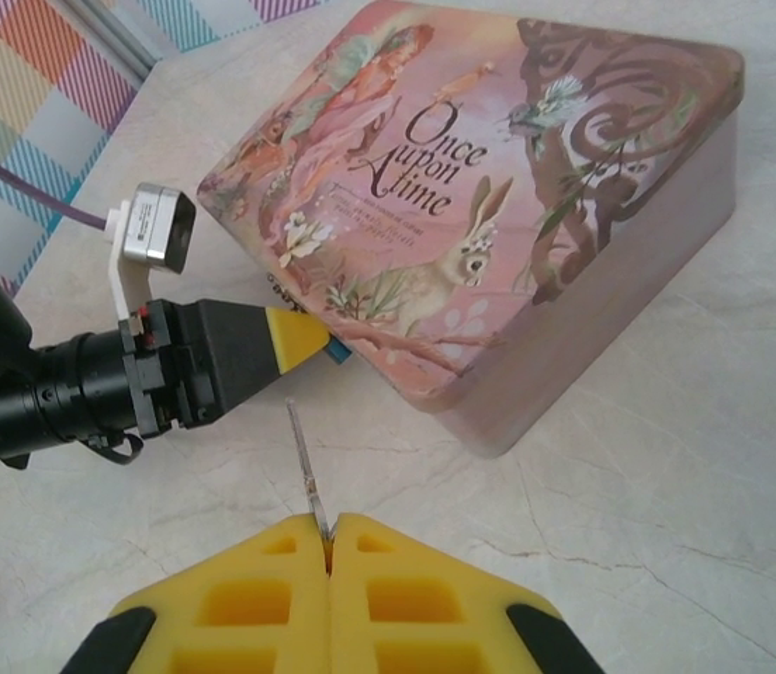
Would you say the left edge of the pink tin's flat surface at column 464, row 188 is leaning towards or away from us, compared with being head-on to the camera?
away
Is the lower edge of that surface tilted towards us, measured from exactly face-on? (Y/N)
Y
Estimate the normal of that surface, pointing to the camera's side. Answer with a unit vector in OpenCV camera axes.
x=-0.44, y=-0.43, z=-0.79
